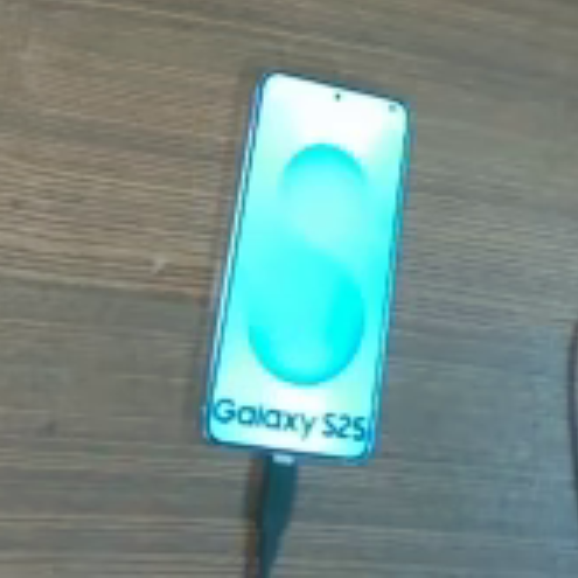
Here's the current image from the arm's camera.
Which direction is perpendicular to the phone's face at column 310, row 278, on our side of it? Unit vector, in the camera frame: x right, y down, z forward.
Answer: (0.34, 0.01, -0.94)
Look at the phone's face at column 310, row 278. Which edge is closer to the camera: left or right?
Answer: The left edge
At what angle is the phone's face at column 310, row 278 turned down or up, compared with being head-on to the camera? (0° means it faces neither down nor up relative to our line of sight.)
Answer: 0 degrees
